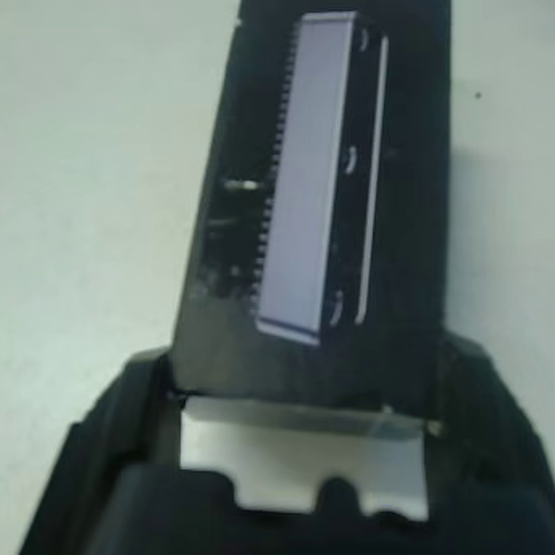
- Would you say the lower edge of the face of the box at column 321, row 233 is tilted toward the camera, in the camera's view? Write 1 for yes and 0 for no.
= 1
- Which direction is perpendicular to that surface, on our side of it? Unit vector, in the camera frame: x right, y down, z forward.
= x=-0.12, y=-0.43, z=-0.89
